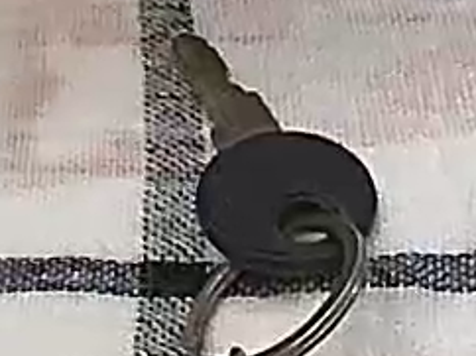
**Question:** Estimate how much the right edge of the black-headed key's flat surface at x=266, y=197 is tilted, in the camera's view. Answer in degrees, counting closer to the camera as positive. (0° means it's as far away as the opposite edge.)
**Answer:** 6

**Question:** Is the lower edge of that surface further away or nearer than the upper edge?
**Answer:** Nearer

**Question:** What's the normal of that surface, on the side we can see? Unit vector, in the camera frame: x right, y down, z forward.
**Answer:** x=-0.10, y=-0.52, z=-0.84

